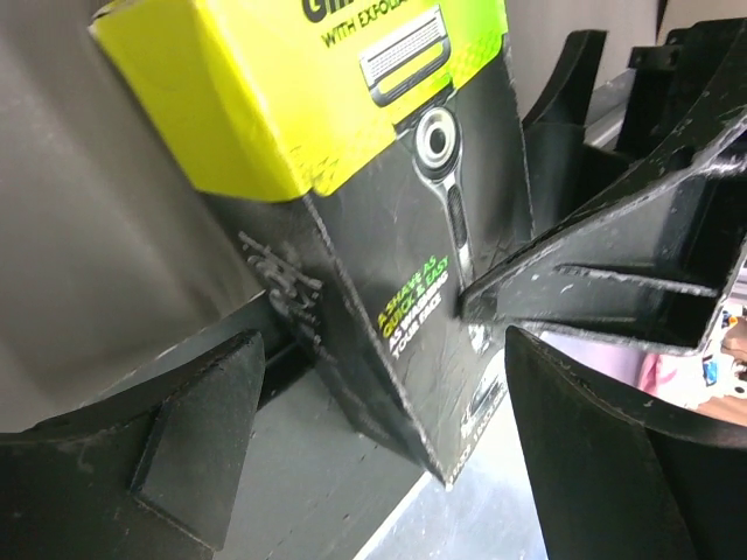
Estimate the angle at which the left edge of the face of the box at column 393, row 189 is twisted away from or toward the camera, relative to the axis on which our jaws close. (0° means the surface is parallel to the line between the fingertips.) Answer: Toward by 47°
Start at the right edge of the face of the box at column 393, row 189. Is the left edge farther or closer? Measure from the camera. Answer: Closer
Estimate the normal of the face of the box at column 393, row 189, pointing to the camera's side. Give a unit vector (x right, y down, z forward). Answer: [0.71, 0.22, -0.67]
